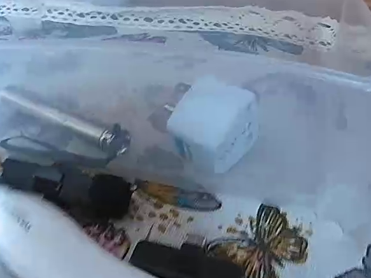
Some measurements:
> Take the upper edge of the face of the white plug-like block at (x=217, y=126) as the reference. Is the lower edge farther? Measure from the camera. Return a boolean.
true
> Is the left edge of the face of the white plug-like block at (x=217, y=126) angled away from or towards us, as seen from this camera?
away
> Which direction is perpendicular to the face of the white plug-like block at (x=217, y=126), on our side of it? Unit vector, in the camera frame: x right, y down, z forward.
x=-0.27, y=0.63, z=-0.73
